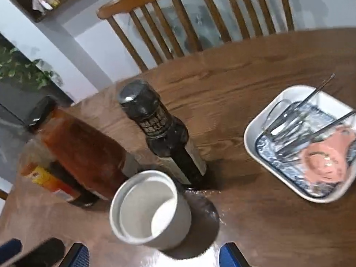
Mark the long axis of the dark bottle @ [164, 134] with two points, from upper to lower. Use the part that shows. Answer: [127, 84] and [200, 186]
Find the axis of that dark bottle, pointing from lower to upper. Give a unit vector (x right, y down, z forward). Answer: [-0.42, -0.66, -0.62]
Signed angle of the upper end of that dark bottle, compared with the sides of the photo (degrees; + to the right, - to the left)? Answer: -35
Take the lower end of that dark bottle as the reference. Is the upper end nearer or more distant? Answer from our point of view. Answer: Nearer
